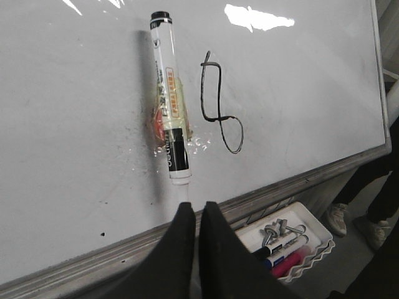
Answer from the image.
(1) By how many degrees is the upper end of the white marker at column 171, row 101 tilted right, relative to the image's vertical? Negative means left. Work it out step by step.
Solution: Ends: upper column 160, row 11; lower column 180, row 184
Result: -7
